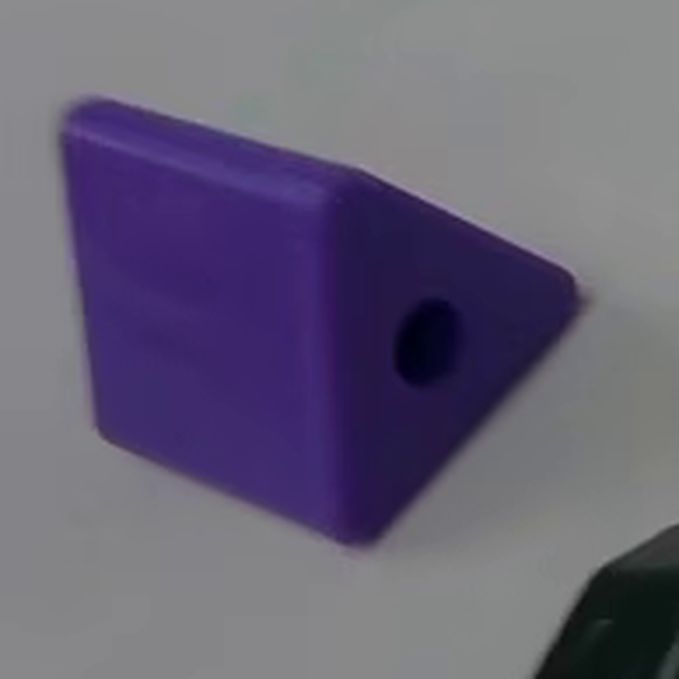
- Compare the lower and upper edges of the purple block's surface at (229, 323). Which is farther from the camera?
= lower
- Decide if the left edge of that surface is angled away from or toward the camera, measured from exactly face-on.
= away
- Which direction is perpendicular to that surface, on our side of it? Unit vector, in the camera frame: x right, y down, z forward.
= x=-0.67, y=0.33, z=-0.66
